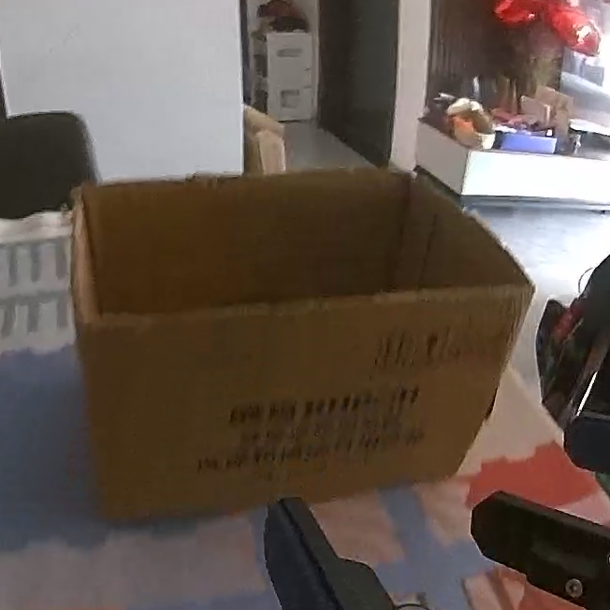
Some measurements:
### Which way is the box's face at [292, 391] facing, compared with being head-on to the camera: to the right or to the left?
right

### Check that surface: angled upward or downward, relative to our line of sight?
down

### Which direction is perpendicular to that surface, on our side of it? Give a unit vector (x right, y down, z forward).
(0.29, 0.58, -0.76)

